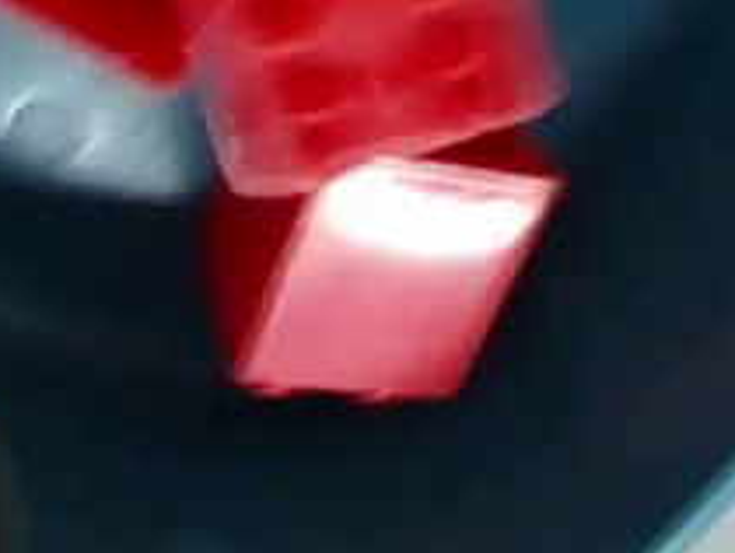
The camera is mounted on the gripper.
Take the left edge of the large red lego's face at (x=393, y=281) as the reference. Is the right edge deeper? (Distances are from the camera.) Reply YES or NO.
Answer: YES
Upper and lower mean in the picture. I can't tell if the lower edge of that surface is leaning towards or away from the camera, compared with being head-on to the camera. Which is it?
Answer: Away from the camera
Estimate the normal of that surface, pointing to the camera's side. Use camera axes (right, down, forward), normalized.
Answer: [0.27, 0.60, -0.76]
